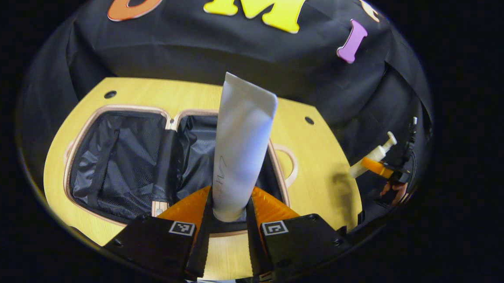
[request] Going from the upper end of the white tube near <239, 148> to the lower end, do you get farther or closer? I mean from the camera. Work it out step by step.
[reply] Ends: lower <224, 221>; upper <252, 75>
Axis, upper to lower (right, down, forward): x=-0.17, y=0.89, z=0.42
Result: farther
